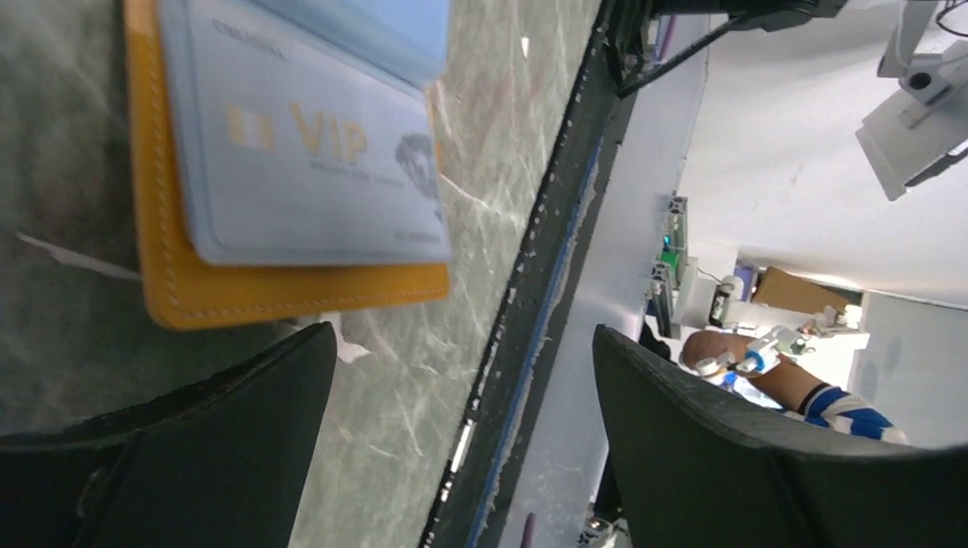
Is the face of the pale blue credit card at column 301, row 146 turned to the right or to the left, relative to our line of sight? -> Right
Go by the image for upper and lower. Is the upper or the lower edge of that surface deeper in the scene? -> Upper
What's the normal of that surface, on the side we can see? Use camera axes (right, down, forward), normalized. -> [0.87, -0.13, -0.47]
